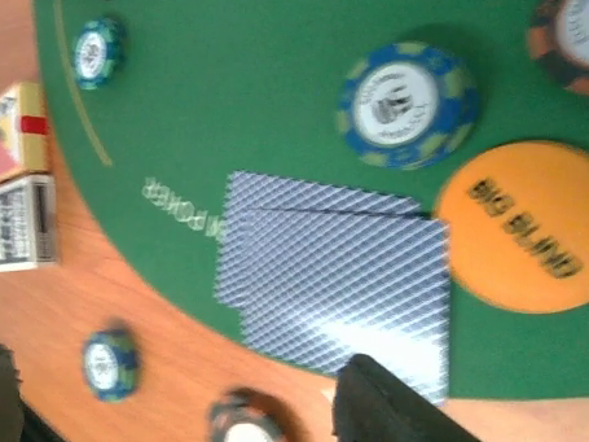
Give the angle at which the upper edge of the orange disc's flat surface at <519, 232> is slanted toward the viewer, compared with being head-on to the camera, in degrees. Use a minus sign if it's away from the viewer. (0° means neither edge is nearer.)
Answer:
3
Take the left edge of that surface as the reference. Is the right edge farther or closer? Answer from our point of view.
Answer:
closer
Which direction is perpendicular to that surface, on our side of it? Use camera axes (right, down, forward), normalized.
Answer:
[-0.59, 0.04, -0.81]
